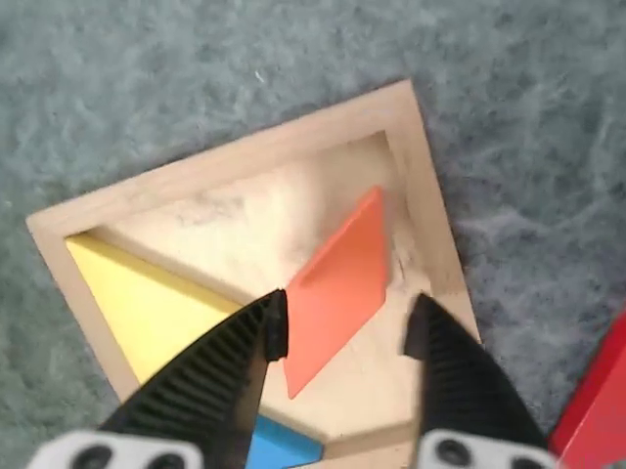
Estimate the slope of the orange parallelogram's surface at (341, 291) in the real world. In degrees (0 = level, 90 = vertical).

9 deg.

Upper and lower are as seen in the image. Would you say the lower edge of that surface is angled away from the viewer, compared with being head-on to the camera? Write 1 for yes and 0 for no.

1

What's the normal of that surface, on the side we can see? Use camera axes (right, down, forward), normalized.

[0.06, 0.23, -0.97]

